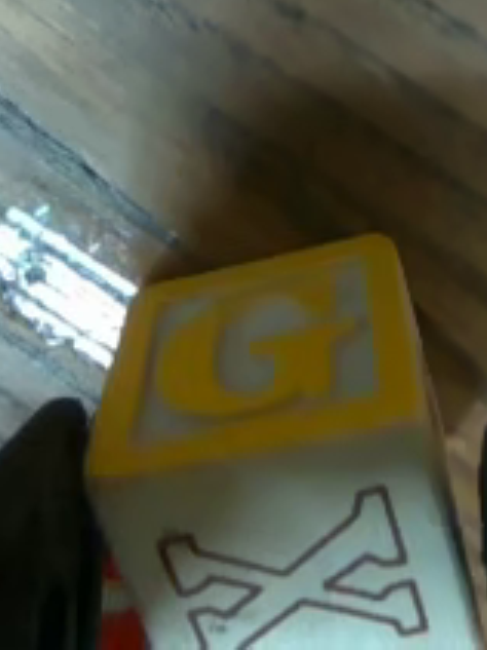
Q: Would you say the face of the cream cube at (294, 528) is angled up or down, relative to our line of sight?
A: down
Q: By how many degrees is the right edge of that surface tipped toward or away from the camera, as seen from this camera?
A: toward the camera by 1°
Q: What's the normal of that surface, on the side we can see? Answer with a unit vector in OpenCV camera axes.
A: [-0.05, 0.50, -0.86]
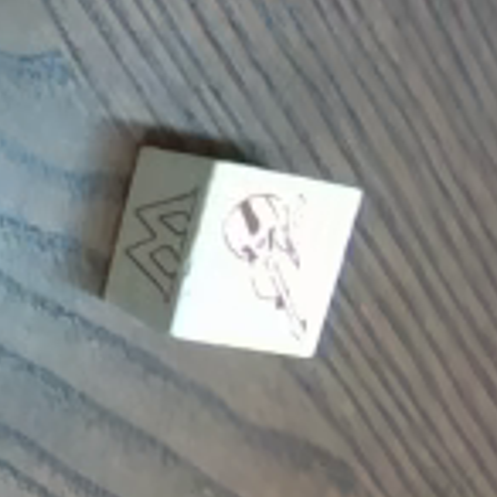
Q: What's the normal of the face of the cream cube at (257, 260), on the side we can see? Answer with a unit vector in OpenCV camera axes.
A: [0.51, 0.14, -0.85]
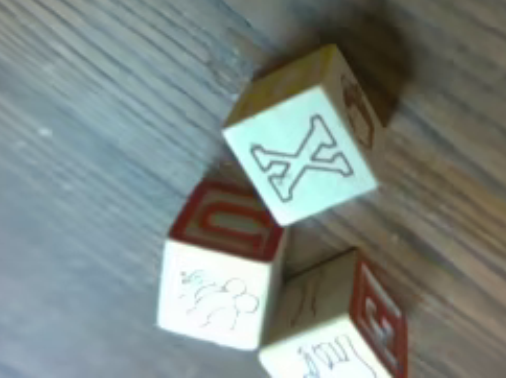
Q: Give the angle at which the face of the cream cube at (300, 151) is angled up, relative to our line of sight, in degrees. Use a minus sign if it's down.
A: -28
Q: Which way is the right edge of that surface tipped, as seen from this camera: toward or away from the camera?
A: toward the camera
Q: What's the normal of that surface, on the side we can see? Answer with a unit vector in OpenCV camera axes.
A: [-0.23, 0.51, -0.83]
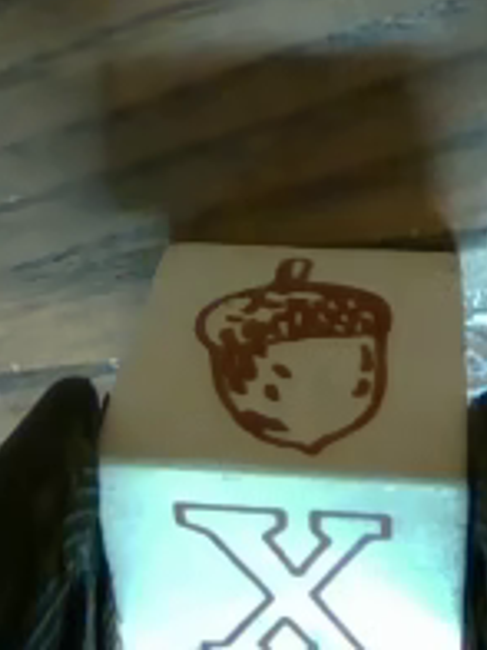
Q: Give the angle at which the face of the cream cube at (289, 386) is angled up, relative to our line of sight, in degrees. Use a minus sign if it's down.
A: 45
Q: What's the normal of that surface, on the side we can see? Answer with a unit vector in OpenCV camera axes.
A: [-0.07, -0.74, -0.66]
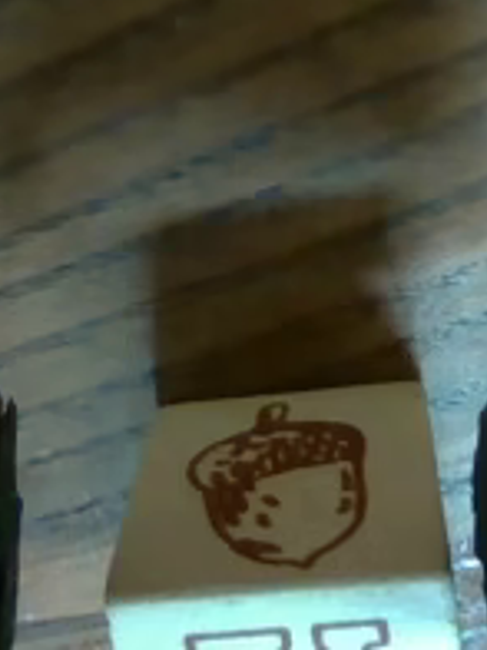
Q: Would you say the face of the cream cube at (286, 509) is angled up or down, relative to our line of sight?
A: up
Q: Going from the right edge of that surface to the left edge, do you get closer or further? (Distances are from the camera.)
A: further
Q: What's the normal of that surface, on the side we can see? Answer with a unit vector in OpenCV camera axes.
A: [-0.12, -0.90, -0.42]
